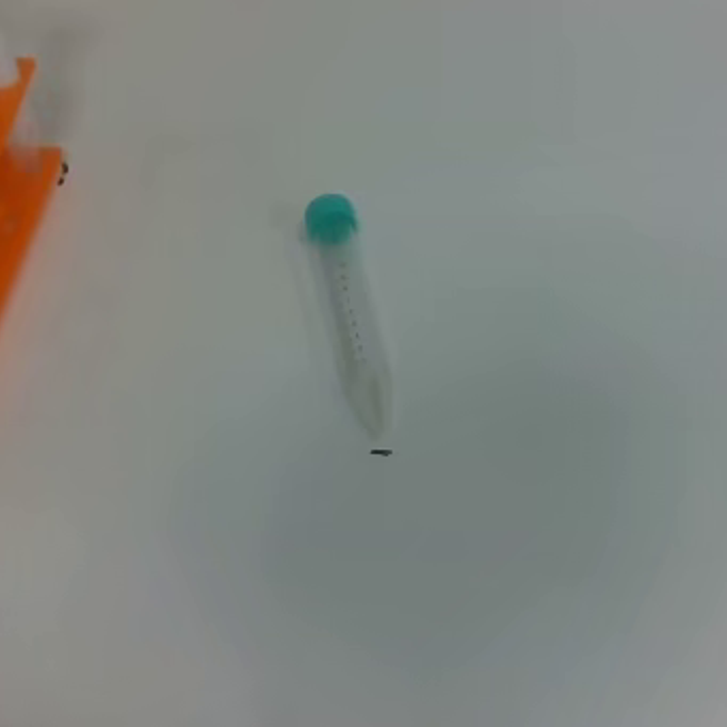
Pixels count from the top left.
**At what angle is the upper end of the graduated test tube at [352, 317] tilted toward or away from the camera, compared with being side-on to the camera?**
42° away

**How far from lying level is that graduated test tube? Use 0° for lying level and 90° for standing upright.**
2°

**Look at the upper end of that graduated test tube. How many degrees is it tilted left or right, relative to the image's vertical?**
12° left

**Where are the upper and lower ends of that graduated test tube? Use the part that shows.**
[325, 195] and [378, 437]

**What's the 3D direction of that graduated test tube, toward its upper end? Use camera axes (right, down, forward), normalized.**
[-0.16, -0.76, 0.63]

